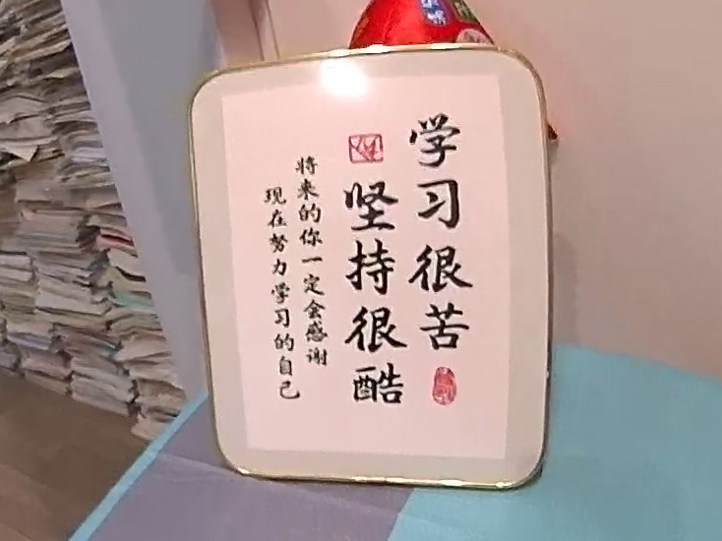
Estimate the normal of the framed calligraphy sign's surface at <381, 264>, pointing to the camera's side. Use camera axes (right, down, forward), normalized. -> [-0.16, 0.04, -0.99]
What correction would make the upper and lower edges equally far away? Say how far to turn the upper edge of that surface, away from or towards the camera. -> turn it away from the camera by 1 degree
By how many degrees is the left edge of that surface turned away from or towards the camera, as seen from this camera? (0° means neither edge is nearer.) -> away by 8 degrees
